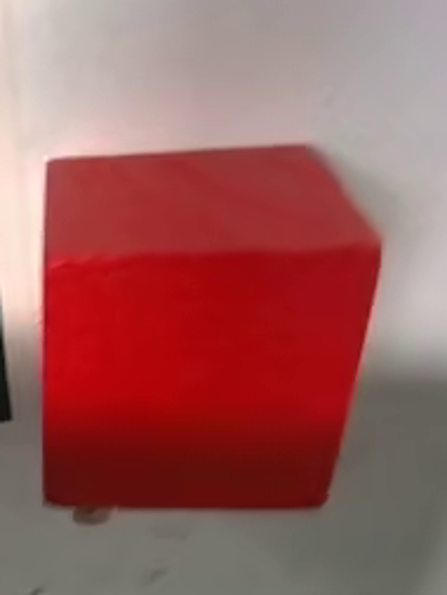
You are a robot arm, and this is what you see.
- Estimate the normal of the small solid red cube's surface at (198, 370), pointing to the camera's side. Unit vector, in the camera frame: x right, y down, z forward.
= [0.14, 0.42, -0.90]
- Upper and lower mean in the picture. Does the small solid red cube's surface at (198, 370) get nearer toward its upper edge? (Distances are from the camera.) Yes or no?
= yes
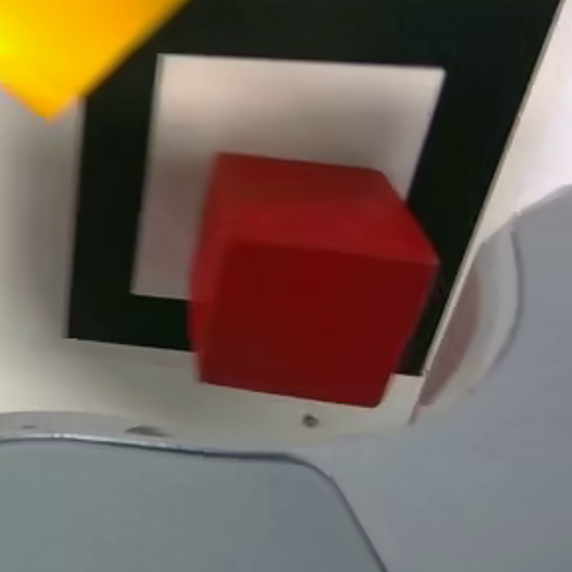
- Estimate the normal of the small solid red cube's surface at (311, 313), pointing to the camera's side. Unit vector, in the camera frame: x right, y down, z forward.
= [0.13, 0.55, -0.83]
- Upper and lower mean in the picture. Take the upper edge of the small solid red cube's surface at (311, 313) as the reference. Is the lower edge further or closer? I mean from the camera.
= further
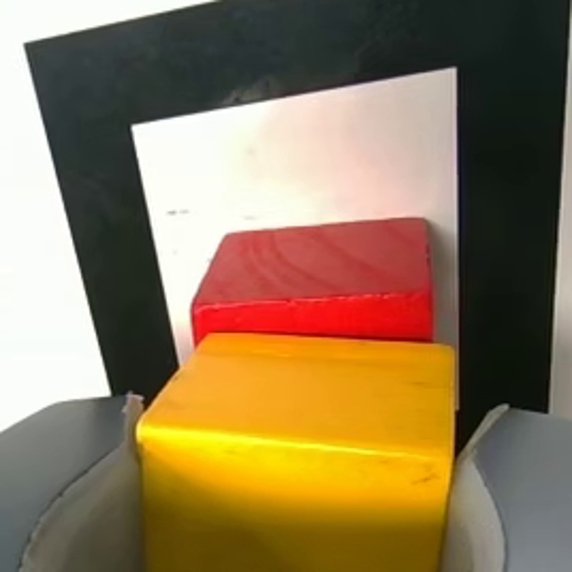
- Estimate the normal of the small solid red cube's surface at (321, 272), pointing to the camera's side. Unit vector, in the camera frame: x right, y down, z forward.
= [-0.07, -0.94, -0.33]
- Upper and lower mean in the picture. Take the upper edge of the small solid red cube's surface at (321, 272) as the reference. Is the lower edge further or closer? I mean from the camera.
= closer
